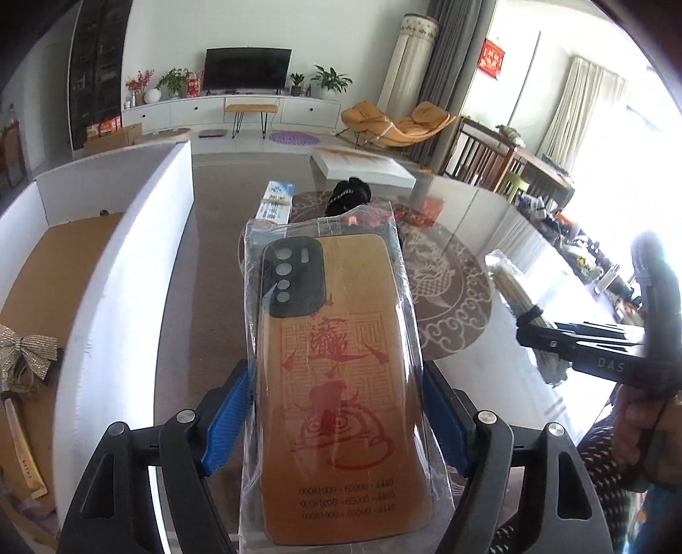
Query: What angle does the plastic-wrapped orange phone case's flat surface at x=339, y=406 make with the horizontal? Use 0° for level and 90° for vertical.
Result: 16°
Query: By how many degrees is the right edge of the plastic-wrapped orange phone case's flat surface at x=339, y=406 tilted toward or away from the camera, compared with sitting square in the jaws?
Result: Toward by 1°
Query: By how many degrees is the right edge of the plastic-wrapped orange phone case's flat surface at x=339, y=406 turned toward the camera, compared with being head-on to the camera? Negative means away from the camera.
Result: -1
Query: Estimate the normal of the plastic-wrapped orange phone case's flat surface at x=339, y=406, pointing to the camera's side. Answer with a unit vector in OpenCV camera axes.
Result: (0.01, -0.58, -0.81)
